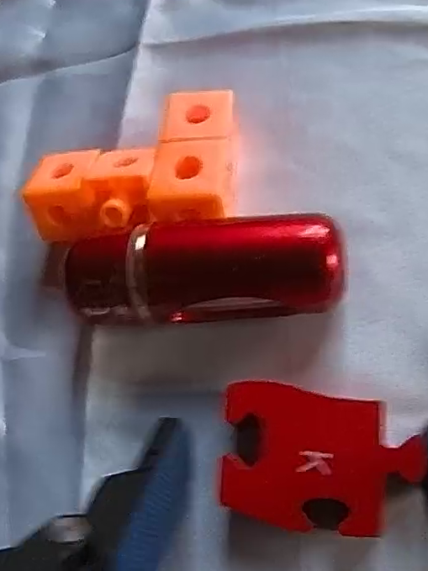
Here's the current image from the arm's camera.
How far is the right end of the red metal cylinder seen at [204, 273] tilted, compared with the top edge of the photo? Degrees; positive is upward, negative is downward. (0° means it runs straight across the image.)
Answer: 5
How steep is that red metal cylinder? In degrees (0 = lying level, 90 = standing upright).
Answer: 2°
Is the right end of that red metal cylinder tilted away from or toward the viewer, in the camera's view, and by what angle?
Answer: 12° toward
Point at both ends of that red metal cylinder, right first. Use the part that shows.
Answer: [344, 262] and [65, 286]
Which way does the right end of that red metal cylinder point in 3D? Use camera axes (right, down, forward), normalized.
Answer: (0.98, -0.08, -0.17)
